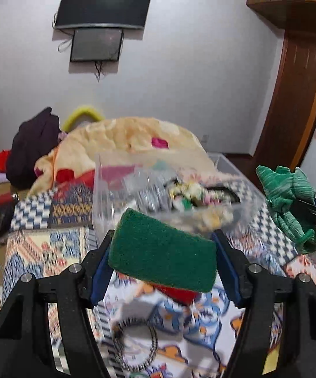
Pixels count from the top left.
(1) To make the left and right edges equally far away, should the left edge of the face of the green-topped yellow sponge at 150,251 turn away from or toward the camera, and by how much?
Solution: turn it away from the camera by 15 degrees
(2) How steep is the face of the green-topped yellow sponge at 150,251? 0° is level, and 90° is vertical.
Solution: 28 degrees
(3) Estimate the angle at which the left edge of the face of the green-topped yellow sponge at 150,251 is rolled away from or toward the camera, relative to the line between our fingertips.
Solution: toward by 19 degrees
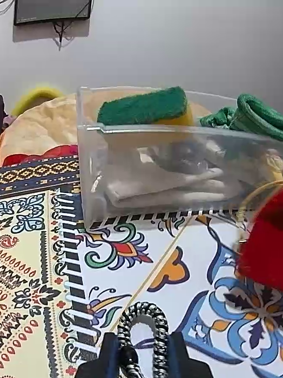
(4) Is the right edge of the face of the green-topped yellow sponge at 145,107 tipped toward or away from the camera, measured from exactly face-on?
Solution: toward
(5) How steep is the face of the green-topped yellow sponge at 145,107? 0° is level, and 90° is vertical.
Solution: 35 degrees
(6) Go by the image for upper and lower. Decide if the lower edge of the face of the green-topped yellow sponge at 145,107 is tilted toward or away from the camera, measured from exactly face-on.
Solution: toward
